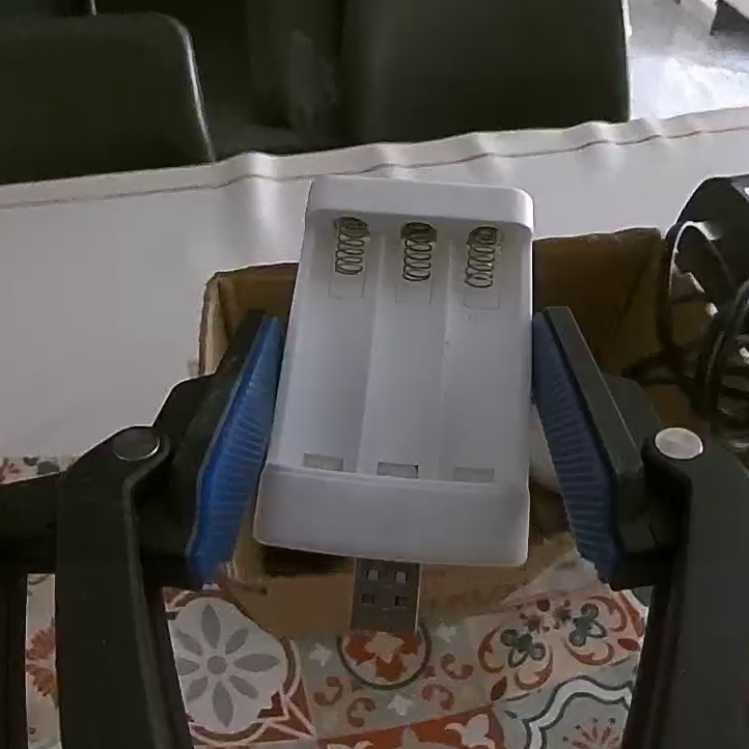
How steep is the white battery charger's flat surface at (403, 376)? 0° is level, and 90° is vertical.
16 degrees
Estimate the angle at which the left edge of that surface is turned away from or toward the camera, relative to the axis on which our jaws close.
away from the camera by 3 degrees
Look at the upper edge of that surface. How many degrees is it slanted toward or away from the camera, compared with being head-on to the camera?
away from the camera by 16 degrees
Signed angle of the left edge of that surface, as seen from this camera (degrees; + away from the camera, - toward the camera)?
2
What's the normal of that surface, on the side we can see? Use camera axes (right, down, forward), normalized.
x=-0.07, y=-0.28, z=-0.96
